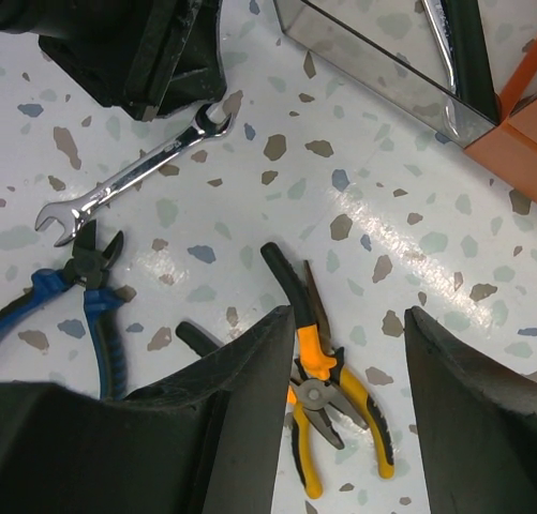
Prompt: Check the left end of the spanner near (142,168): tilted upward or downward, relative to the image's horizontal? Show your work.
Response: Ends: left (42,235); right (231,109)
Result: down

